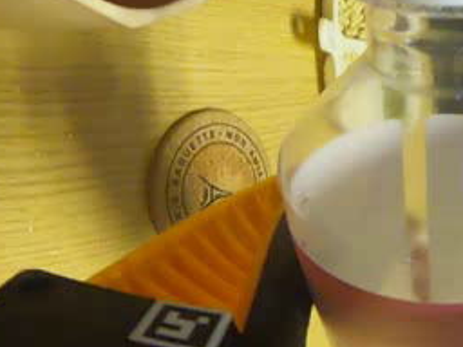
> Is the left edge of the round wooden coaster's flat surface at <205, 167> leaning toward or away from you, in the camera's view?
toward
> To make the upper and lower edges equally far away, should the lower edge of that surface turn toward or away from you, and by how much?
turn it toward me by 1°
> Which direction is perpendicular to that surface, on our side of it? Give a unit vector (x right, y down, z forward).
x=0.77, y=0.00, z=-0.64
